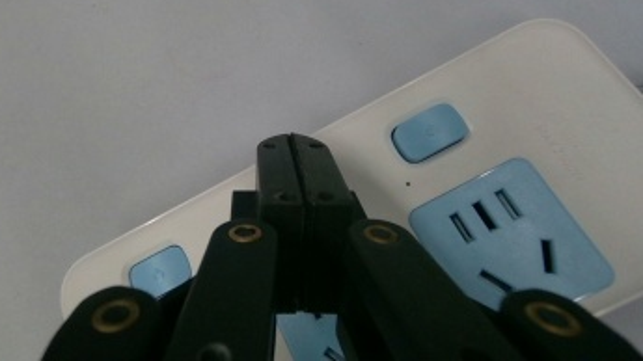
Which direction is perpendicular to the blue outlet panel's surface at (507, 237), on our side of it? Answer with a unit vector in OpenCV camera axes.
x=-0.03, y=-0.16, z=-0.99
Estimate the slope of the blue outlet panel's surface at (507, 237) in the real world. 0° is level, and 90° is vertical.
1 degree
